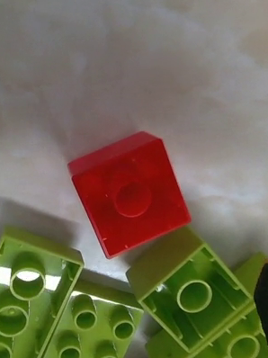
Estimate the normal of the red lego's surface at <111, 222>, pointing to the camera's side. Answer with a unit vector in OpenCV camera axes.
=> [0.27, 0.27, -0.93]
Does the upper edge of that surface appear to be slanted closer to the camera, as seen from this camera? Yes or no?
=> yes
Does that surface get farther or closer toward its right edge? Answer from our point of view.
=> farther
